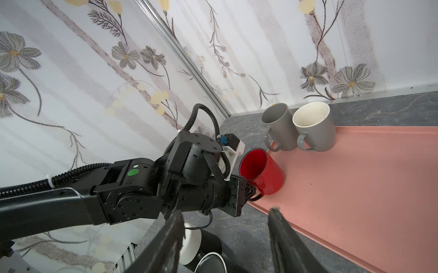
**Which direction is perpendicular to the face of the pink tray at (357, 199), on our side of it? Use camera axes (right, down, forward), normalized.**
[-0.60, -0.66, -0.45]

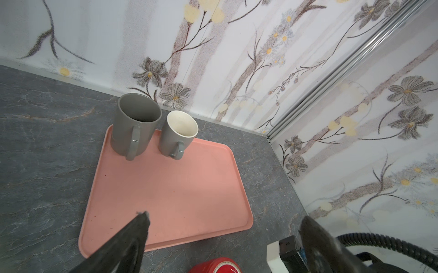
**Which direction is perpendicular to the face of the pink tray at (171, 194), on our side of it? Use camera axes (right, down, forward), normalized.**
[0.54, -0.61, -0.58]

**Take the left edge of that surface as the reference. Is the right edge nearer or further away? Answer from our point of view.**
further away

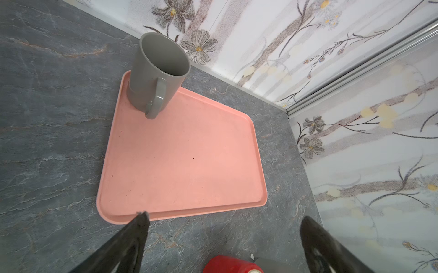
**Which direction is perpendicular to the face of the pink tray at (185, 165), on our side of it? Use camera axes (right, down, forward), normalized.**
[0.61, -0.38, -0.70]

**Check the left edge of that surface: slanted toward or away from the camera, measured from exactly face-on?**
toward the camera

